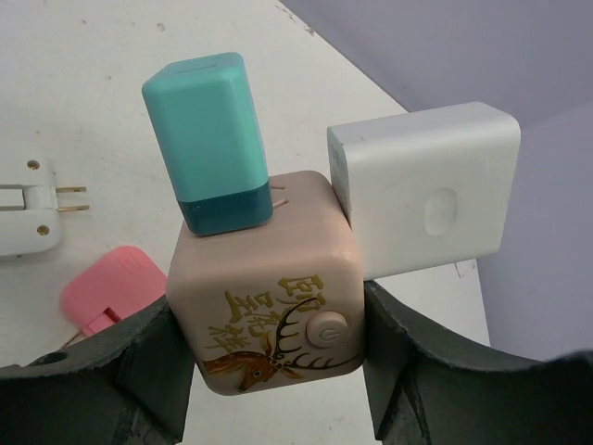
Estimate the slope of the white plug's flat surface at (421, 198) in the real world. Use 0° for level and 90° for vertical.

56°

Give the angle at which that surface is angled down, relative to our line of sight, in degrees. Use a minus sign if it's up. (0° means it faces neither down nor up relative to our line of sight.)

24

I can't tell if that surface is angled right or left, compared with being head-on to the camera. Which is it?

Right

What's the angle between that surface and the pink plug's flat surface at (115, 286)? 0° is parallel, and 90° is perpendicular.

55°

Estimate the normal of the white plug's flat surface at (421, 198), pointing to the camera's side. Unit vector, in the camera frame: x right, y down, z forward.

x=0.10, y=0.44, z=-0.89

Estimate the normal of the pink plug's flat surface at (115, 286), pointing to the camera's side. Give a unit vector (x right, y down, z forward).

x=0.66, y=-0.27, z=-0.70

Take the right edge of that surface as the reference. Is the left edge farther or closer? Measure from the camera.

Closer

